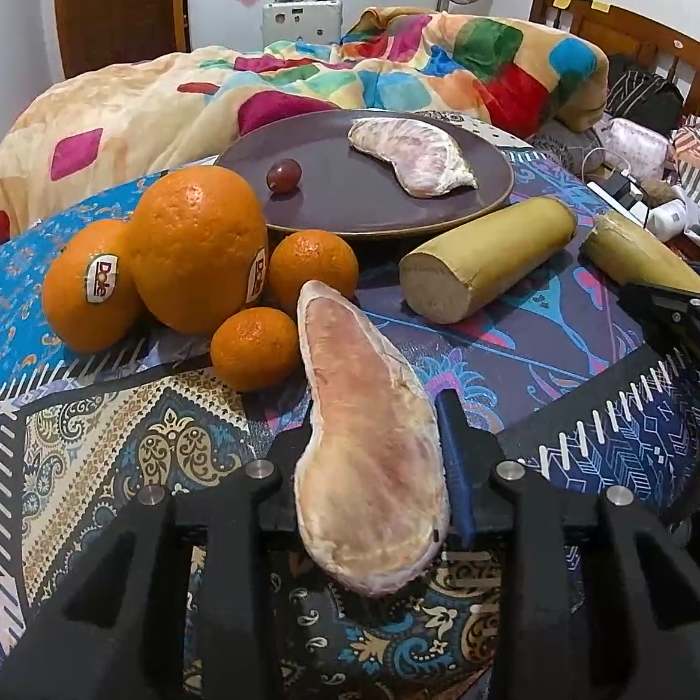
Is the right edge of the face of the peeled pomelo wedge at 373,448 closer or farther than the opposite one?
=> farther
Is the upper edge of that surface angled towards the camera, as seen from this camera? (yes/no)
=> no
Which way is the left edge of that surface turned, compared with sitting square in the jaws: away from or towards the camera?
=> towards
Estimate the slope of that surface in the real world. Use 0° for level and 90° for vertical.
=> 16 degrees
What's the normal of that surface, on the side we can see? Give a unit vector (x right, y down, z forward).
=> x=0.21, y=-0.68, z=-0.70
